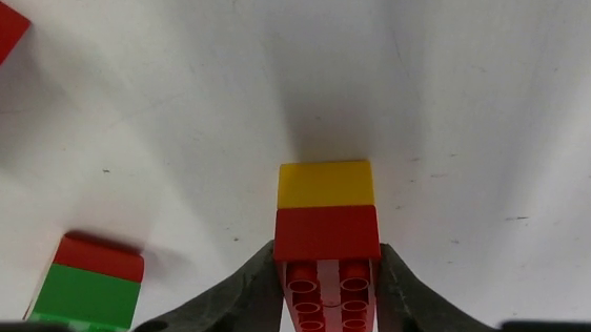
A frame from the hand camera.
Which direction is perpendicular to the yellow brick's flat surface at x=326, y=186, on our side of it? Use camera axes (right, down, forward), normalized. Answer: x=-0.11, y=-0.71, z=-0.70
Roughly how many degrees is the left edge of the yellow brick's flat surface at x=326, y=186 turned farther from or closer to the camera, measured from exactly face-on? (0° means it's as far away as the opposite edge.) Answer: farther from the camera by 5 degrees
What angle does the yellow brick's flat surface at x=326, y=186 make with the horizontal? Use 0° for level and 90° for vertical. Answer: 87 degrees
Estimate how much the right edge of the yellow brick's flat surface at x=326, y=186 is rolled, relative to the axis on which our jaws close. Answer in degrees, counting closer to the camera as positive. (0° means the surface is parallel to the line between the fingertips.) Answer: 1
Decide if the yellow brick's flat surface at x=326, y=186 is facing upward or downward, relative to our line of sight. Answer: upward
